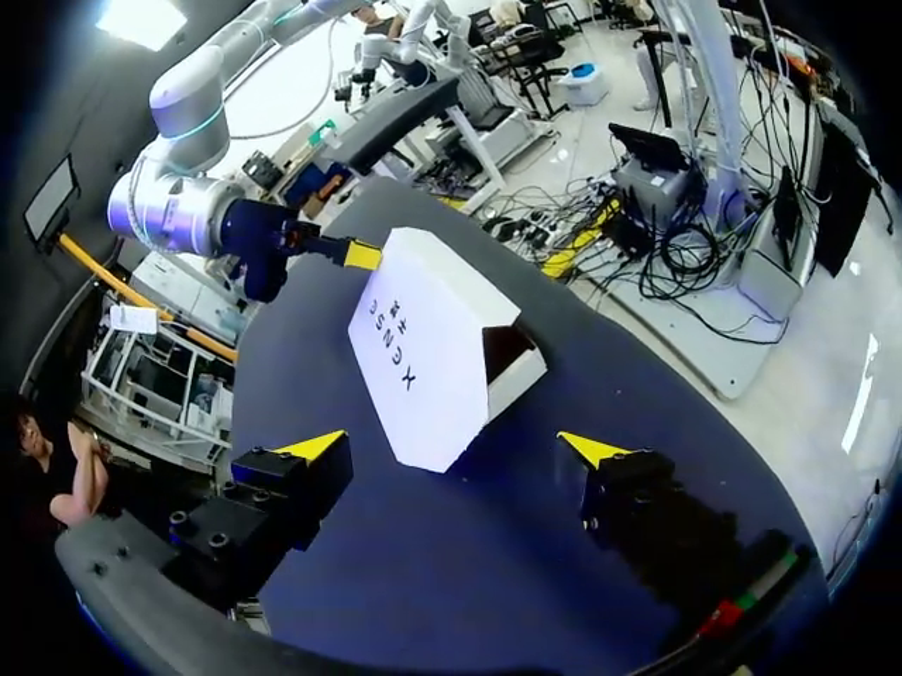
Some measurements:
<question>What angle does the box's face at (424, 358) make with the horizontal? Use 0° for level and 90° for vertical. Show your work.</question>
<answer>Normal (right, down, forward): x=-0.74, y=-0.14, z=-0.65
Up: x=-0.52, y=-0.42, z=-0.74
Result: 22°</answer>
